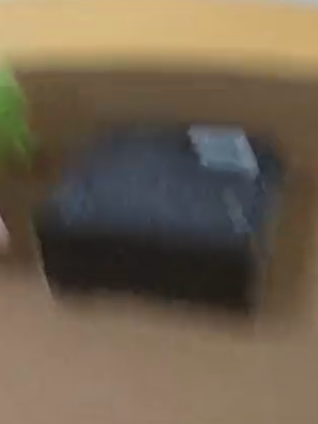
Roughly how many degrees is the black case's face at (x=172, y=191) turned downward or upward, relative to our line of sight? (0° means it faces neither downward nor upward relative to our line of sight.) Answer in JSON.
{"direction": "up", "degrees": 58}
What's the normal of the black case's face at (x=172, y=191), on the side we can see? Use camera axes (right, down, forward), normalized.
[-0.07, -0.83, -0.56]
